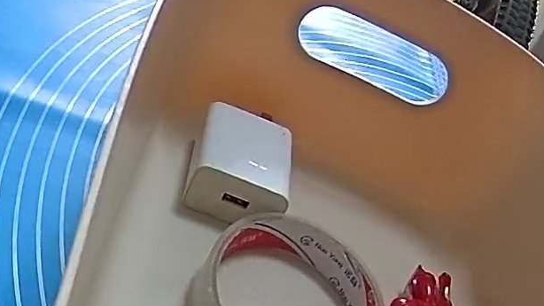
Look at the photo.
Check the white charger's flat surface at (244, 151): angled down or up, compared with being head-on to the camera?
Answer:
up
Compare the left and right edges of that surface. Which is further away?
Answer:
the right edge
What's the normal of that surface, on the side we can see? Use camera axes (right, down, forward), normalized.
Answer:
x=0.38, y=-0.68, z=-0.62
